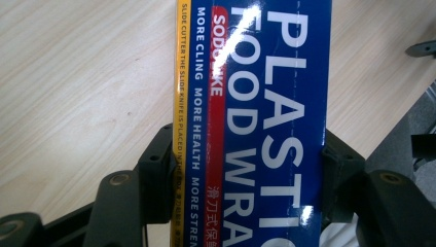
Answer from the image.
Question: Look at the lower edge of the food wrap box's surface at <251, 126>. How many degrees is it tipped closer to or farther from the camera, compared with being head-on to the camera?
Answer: 3 deg farther

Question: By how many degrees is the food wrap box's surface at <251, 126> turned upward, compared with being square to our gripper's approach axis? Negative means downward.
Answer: 15

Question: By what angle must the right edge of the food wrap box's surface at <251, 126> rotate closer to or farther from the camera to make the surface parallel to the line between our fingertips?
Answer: turn it 4 deg closer to the camera

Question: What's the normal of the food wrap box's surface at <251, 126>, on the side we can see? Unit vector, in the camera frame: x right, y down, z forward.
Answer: x=0.07, y=0.04, z=-1.00

